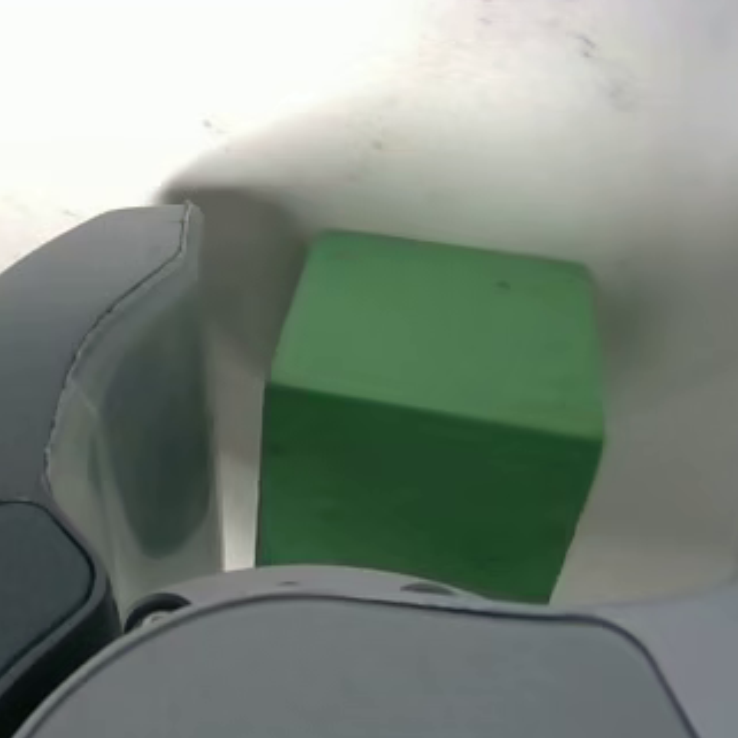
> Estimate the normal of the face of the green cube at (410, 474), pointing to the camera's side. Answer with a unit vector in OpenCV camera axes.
x=-0.12, y=0.55, z=-0.83
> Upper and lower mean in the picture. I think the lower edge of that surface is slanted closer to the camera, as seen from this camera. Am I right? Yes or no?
No
